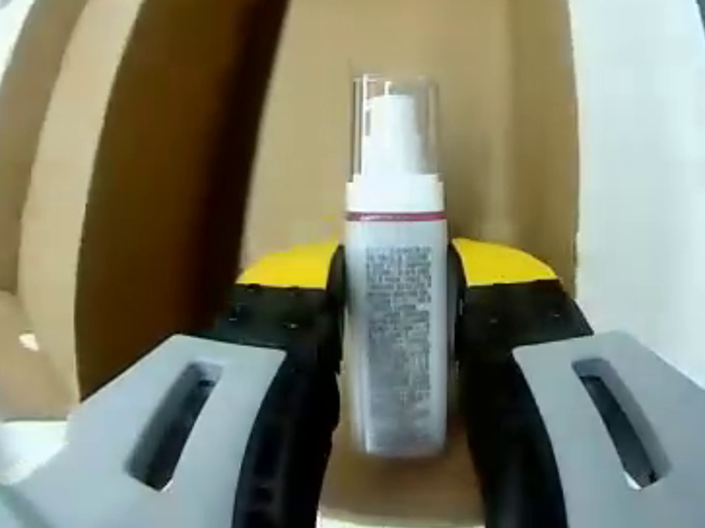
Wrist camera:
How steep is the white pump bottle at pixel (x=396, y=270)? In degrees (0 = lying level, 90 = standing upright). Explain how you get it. Ends: lower (x=400, y=459); upper (x=393, y=76)
Axis, upper to lower (right, down, forward): x=0.00, y=1.00, z=0.06
Up: x=-0.15, y=0.06, z=-0.99
Result: 0°.
